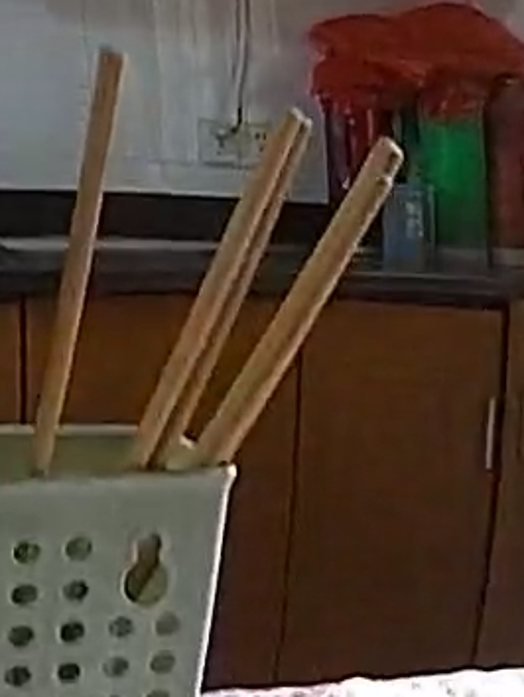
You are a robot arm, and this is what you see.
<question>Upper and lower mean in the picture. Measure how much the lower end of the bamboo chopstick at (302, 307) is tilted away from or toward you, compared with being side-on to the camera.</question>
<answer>5 deg away from me</answer>
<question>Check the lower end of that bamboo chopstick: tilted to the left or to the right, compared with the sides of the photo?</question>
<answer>to the left</answer>
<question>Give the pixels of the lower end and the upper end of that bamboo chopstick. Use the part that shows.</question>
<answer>(202, 470) and (394, 142)</answer>
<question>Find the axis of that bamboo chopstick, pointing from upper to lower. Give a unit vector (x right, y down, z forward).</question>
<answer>(-0.53, 0.84, 0.13)</answer>
